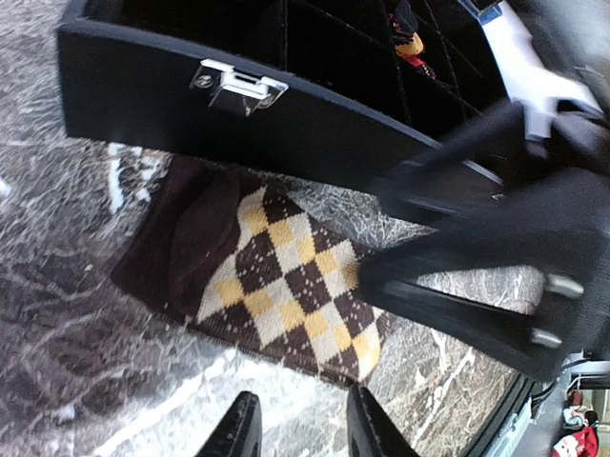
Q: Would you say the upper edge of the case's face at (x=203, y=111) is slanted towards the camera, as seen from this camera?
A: Yes.
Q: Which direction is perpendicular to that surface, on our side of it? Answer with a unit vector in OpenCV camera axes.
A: [0.01, 0.98, -0.20]
